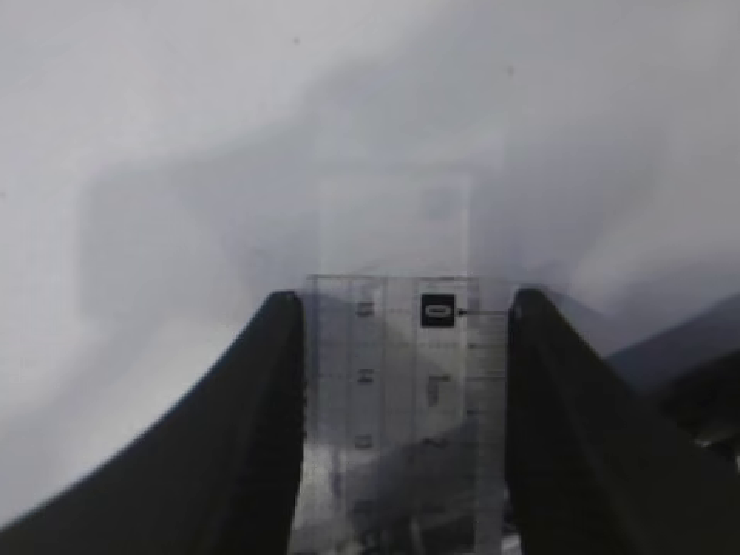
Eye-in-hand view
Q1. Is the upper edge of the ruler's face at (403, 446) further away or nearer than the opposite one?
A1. Nearer

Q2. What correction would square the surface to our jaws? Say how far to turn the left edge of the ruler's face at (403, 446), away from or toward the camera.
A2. Turn it 4° toward the camera

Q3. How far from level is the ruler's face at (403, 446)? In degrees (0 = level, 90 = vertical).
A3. 3°

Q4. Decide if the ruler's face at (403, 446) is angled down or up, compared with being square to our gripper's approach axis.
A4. Up

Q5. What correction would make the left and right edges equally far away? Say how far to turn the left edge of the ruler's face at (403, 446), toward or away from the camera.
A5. Turn it 2° toward the camera

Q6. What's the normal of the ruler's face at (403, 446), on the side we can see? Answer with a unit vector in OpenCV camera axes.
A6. [-0.08, 0.21, -0.97]

